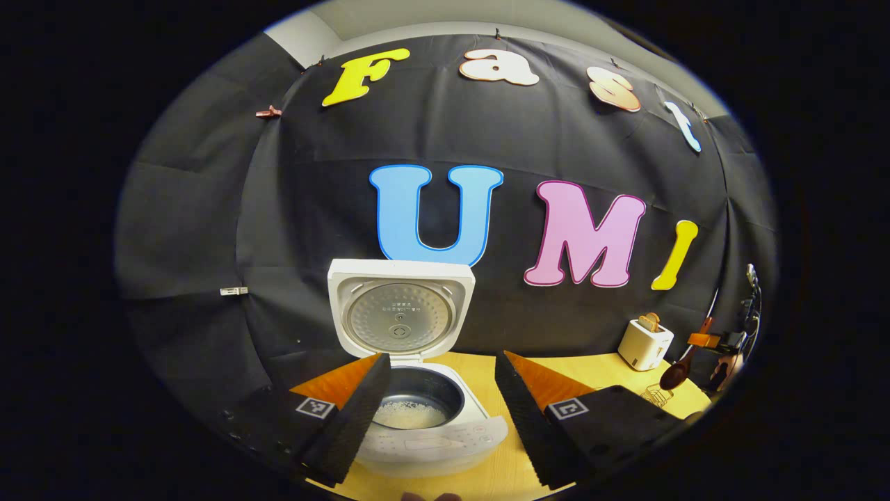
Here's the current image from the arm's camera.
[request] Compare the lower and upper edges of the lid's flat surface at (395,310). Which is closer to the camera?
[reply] the upper edge
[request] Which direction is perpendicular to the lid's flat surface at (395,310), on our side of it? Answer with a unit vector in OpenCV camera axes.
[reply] x=0.25, y=0.43, z=-0.87
